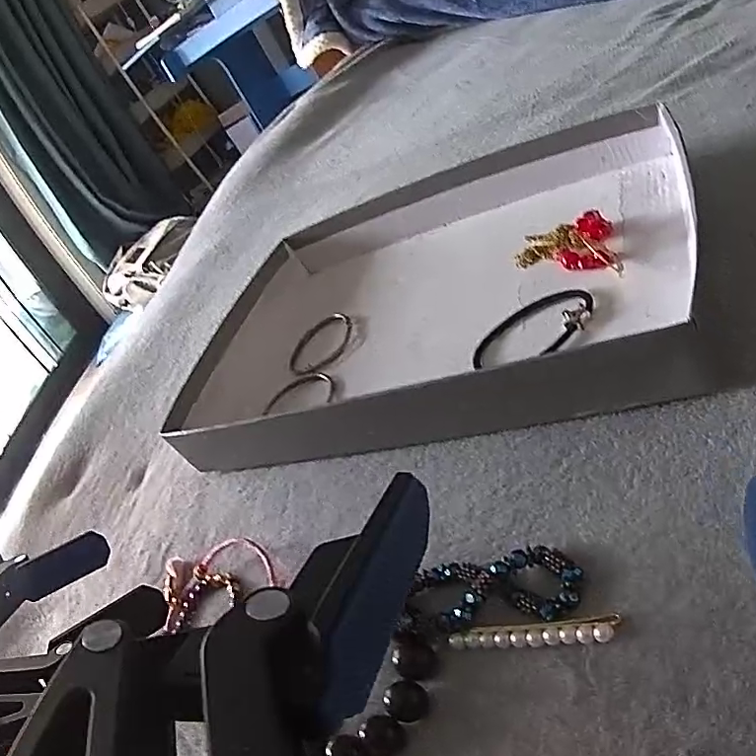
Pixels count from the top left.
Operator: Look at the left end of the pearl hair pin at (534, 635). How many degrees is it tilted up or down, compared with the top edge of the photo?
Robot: Down by 3 deg.
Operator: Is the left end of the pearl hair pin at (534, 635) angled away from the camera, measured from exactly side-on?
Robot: Yes.
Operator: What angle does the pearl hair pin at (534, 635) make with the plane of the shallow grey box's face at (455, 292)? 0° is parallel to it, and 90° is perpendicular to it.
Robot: 0 deg.
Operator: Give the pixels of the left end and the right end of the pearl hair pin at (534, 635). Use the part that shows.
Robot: (445, 638) and (623, 628)
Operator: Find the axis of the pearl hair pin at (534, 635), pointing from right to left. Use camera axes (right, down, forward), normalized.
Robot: (-0.79, 0.20, 0.57)
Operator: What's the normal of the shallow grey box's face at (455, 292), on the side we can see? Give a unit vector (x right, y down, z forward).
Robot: (-0.55, -0.63, -0.54)
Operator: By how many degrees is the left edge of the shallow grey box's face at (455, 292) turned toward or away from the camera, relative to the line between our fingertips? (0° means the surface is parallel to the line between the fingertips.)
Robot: Away by 21 deg.
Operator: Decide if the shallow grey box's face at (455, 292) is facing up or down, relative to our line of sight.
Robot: Up.
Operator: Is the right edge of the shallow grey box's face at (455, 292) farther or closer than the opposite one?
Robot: Closer.
